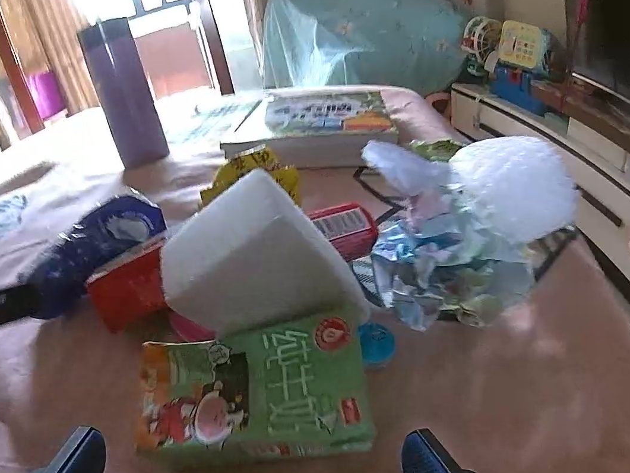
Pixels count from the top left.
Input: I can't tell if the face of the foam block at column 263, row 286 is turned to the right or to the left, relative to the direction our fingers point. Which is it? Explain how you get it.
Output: Normal (right, down, forward): x=0.31, y=0.57, z=-0.76
Fingers: x=-0.17, y=-0.02, z=0.98
Result: right
